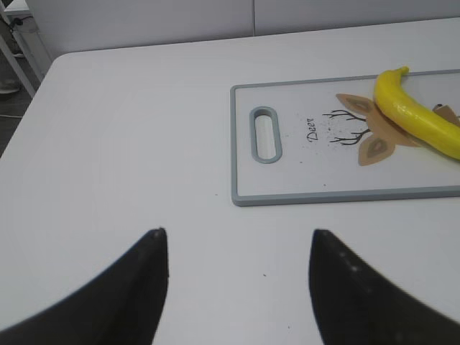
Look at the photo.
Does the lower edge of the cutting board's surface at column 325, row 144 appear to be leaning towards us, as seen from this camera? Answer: yes
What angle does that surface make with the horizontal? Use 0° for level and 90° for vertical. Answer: 0 degrees
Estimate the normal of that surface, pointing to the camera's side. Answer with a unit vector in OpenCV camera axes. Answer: (-0.08, -0.64, -0.77)
